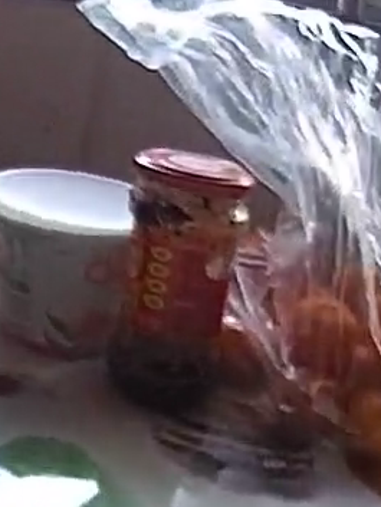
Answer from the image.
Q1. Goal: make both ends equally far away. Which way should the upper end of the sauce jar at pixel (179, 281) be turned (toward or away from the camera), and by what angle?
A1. Turn it away from the camera by 20 degrees.

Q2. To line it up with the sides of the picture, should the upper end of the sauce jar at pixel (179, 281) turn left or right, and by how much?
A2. Turn it left by 10 degrees.

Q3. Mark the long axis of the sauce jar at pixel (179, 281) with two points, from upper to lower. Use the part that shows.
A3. (200, 153) and (153, 408)

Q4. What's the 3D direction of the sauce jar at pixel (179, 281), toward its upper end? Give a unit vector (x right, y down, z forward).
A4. [0.19, -0.93, -0.31]

